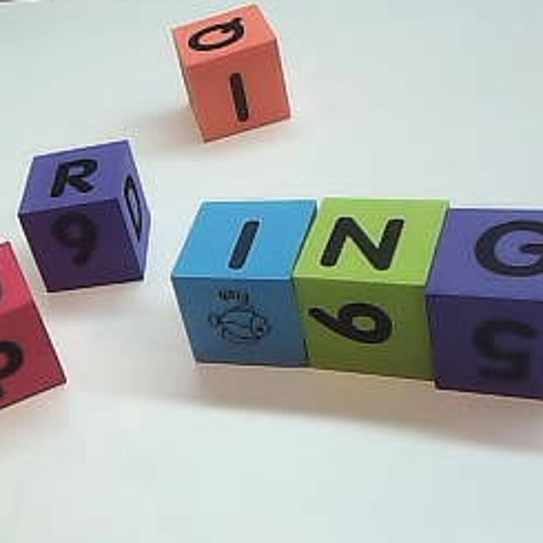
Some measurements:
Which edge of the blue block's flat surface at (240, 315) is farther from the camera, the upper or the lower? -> Lower.
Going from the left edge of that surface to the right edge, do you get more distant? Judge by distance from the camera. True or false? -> False.
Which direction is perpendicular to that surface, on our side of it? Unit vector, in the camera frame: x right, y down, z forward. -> [-0.23, 0.66, -0.72]
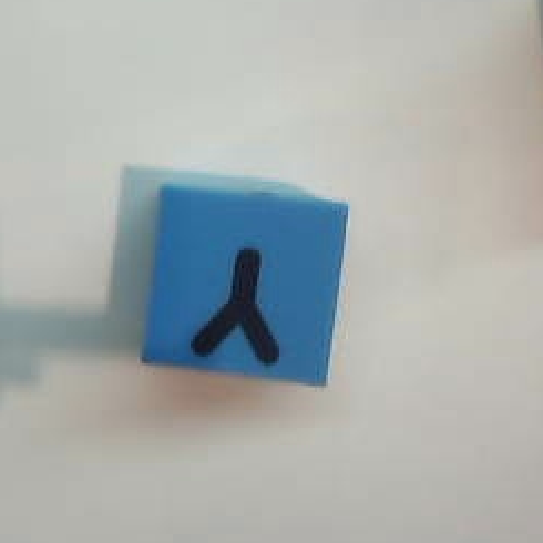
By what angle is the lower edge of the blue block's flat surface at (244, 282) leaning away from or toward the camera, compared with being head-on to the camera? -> 8 deg away.
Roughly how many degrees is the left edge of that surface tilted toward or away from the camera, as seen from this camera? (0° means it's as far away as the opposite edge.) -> 4 deg toward.
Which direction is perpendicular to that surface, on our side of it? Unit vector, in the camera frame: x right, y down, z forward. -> [0.09, 0.13, -0.99]
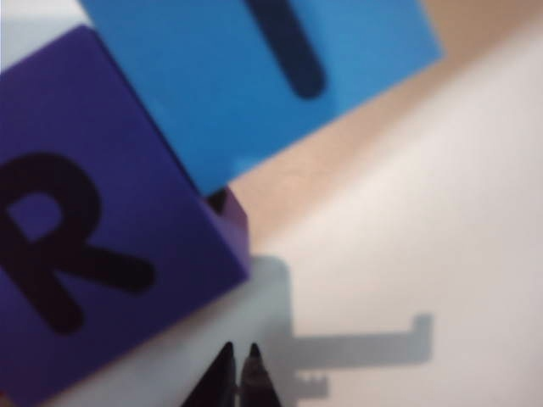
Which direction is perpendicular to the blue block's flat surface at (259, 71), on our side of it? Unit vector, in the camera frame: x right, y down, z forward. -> [0.07, 0.11, -0.99]
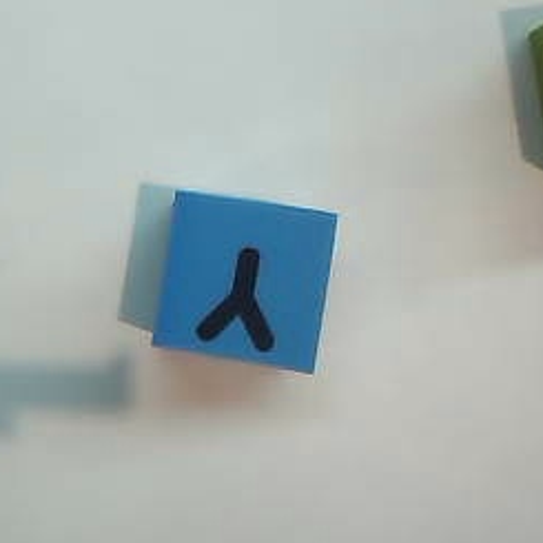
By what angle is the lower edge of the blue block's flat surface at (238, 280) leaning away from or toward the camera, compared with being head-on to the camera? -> 2 deg away.
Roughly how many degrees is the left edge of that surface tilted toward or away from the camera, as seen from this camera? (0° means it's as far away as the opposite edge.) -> 4 deg toward.
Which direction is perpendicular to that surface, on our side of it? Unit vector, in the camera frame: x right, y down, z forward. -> [0.10, 0.02, -0.99]
